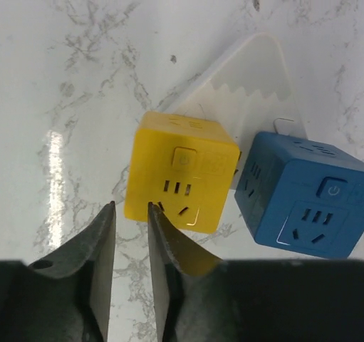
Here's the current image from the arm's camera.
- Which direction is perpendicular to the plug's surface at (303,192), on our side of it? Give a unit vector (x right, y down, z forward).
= [0.03, 0.37, -0.93]
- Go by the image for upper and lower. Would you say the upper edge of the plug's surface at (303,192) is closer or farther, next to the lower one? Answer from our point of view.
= Closer.
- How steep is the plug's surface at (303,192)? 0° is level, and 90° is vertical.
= 14°.
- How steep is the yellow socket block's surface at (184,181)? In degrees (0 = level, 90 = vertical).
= 13°.
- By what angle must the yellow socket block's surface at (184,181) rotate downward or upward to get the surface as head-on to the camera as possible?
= Turn it up by 23°.
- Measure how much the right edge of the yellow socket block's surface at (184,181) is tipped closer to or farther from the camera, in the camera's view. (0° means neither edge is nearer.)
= Farther by 4°.
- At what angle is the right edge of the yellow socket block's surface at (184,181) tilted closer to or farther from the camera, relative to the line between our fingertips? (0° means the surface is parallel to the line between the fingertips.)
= Closer by 6°.
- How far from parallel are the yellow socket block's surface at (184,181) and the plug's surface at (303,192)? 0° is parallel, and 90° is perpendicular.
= 2°.
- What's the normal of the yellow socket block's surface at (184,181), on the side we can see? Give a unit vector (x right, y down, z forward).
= [0.05, 0.35, -0.93]
